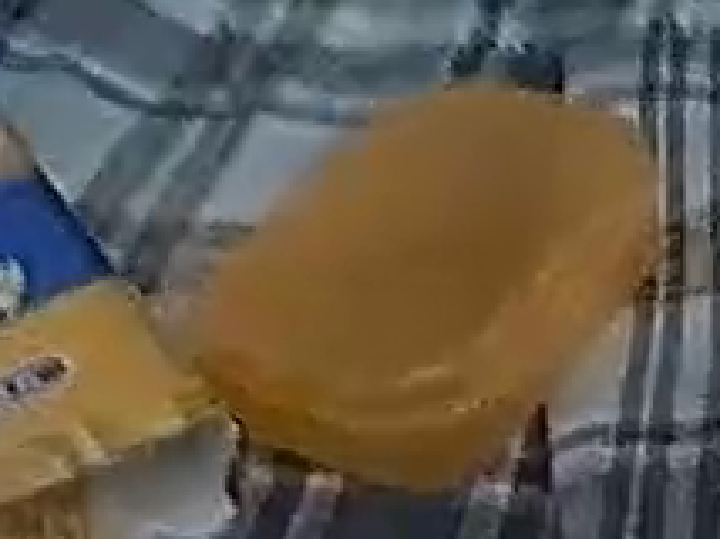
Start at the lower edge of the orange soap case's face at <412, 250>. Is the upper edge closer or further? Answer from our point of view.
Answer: further
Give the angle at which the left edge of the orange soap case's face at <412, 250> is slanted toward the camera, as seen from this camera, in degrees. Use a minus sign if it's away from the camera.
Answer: -8
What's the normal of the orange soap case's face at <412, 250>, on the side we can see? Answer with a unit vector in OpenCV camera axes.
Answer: (-0.11, -0.70, -0.70)
